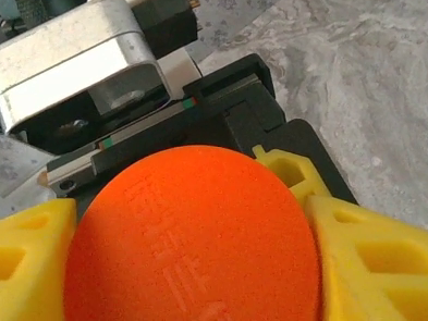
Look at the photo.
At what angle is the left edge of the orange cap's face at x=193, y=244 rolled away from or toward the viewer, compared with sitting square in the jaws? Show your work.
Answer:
Normal (right, down, forward): (-0.08, -0.37, -0.93)
Line between the fingertips: (1.00, -0.03, 0.06)
Result: 7° away
